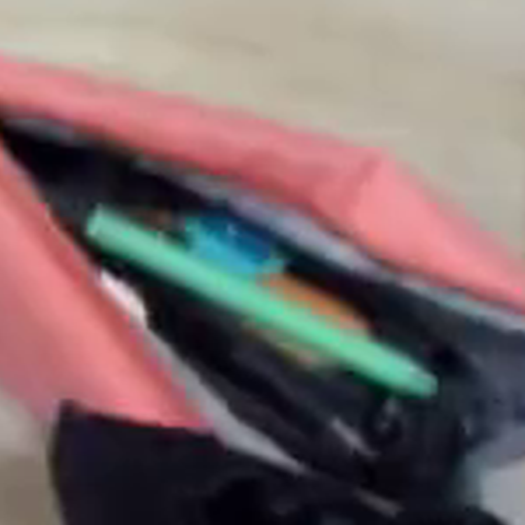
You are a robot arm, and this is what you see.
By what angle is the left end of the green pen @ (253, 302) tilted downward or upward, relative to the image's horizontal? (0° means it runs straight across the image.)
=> 26 deg upward
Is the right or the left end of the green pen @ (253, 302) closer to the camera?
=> The left end
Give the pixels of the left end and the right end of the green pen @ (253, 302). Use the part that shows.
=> (88, 220) and (434, 392)
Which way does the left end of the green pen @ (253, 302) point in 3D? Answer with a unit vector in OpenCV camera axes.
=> [-0.85, -0.46, -0.24]
